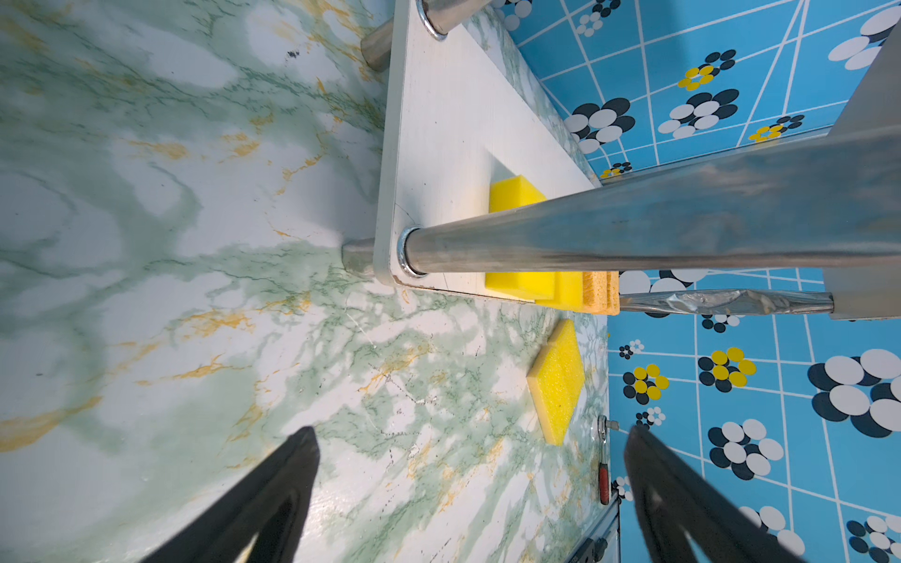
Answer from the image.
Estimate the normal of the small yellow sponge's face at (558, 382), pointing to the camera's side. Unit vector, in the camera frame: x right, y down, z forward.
(0.74, -0.07, -0.67)
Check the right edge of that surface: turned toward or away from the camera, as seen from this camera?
Away
